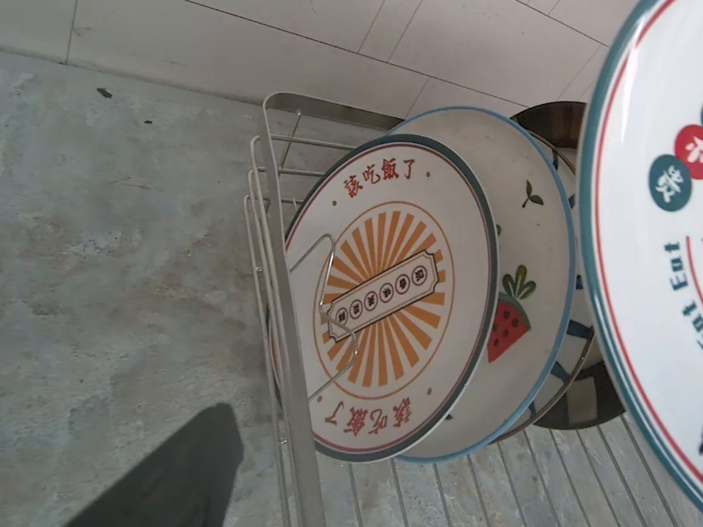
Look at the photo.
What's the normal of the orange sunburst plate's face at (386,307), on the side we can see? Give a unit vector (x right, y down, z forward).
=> (-0.68, -0.22, -0.70)
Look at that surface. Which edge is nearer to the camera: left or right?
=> Right
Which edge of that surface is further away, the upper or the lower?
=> Upper
